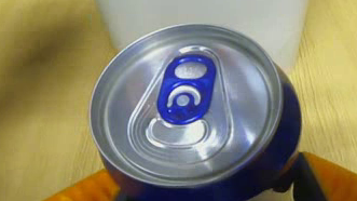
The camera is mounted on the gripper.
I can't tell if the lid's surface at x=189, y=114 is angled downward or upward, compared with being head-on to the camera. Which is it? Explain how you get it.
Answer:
Normal (right, down, forward): x=-0.24, y=-0.28, z=-0.93
Result: up
